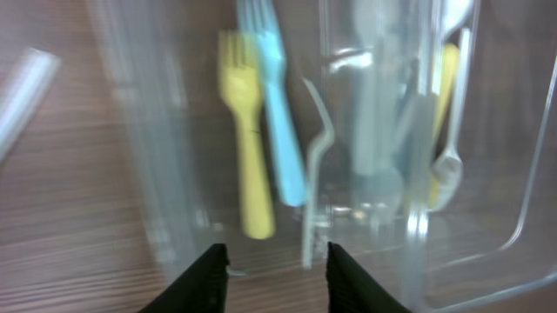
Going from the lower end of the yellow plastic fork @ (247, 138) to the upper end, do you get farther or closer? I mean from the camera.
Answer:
closer
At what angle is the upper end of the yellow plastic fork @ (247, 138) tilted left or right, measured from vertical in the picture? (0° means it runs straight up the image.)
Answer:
7° left
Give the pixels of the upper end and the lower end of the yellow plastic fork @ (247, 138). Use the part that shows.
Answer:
(234, 31) and (261, 239)
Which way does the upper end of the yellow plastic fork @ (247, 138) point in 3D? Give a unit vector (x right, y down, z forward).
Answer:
x=-0.08, y=-0.93, z=-0.36
